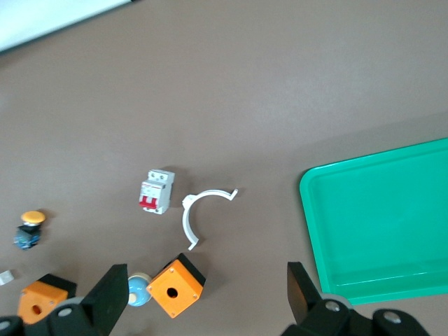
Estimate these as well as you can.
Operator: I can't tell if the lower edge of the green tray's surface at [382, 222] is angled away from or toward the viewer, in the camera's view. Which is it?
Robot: away from the viewer
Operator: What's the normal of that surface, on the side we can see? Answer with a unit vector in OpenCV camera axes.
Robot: (-0.14, 0.13, -0.98)
